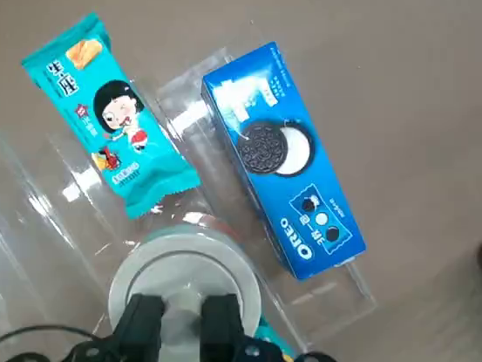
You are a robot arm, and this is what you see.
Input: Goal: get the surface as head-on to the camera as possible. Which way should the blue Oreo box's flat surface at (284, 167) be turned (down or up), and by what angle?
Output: 0 deg
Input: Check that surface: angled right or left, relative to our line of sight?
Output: right
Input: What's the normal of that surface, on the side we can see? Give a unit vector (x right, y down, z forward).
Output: x=0.12, y=0.04, z=-0.99
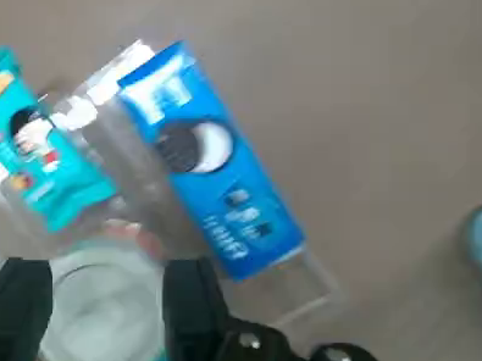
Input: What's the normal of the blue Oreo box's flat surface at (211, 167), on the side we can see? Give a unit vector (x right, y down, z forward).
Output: x=0.16, y=0.13, z=-0.98
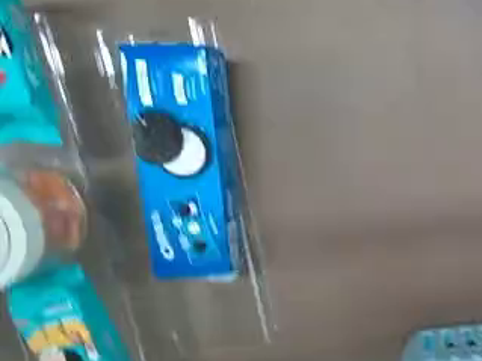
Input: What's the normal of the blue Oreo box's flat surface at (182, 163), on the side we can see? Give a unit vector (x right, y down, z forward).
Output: x=-0.26, y=0.12, z=-0.96
